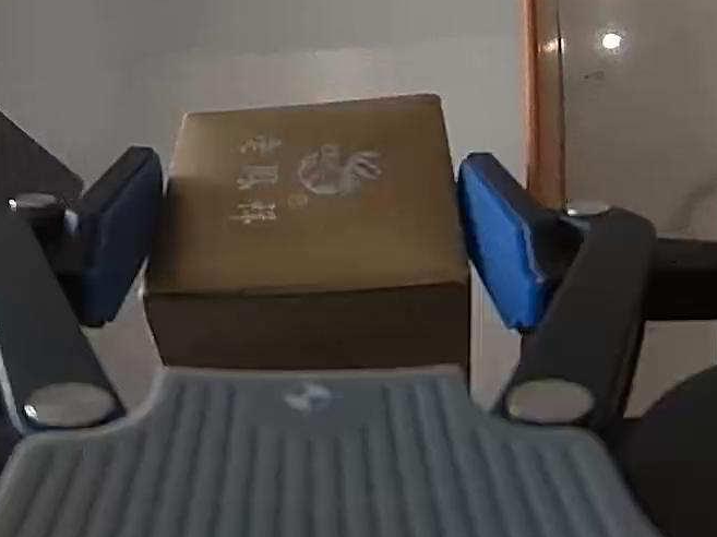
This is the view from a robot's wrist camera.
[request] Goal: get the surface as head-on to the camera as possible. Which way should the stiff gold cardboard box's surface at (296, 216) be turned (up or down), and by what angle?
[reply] turn it 35° down
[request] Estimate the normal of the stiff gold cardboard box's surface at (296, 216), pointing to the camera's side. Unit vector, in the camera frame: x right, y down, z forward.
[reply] [-0.05, -0.51, -0.86]
